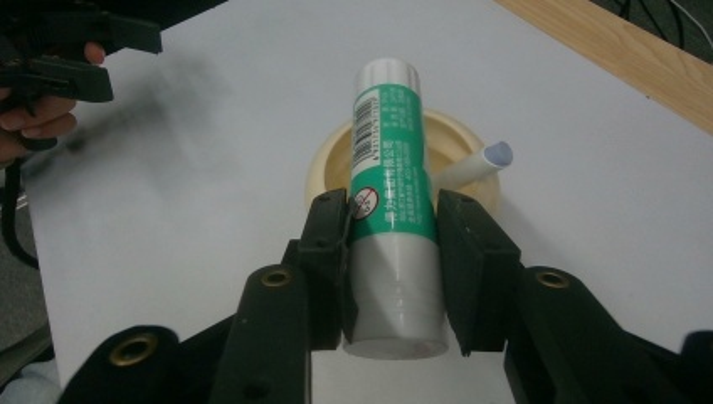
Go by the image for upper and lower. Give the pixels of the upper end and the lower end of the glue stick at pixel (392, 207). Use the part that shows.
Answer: (382, 59) and (400, 357)
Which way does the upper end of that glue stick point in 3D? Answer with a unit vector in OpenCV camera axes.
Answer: [-0.01, -0.88, 0.47]
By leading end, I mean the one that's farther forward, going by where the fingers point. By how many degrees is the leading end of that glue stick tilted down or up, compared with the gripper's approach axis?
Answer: 44 degrees up
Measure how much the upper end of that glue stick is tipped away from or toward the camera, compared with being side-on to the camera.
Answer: 32 degrees away
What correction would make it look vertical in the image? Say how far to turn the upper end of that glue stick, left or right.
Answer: turn it 3 degrees right
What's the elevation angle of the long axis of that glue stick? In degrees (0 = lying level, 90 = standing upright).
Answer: 1 degree
